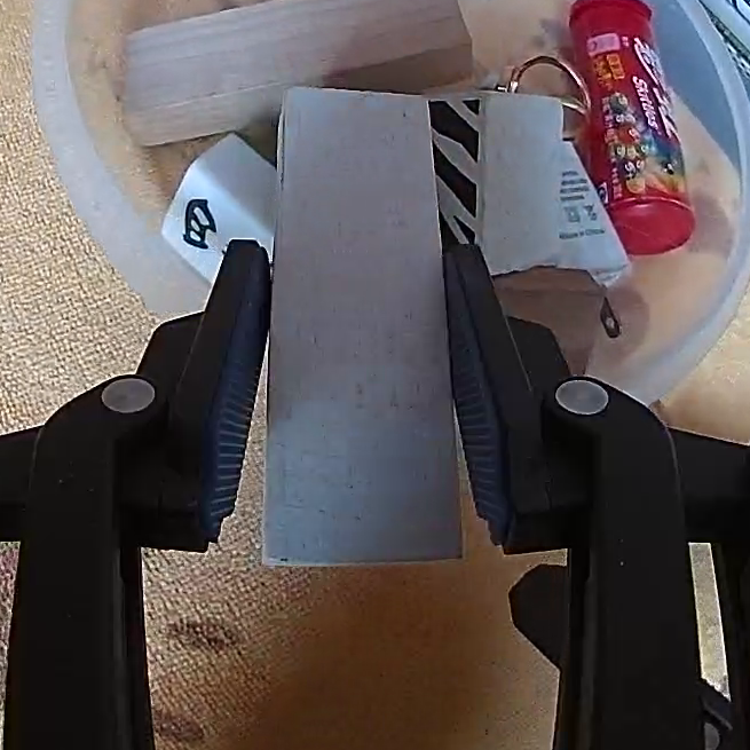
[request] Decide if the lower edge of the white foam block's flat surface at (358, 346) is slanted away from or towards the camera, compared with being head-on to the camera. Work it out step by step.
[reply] Normal (right, down, forward): x=0.15, y=-0.30, z=-0.94
Result: Towards
